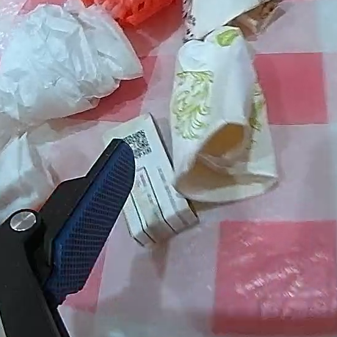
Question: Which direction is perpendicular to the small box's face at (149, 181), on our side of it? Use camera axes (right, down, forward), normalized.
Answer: [-0.35, -0.47, -0.81]

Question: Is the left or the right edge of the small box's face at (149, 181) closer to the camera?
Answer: Right.

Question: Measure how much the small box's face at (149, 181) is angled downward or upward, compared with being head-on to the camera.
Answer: 29° up.

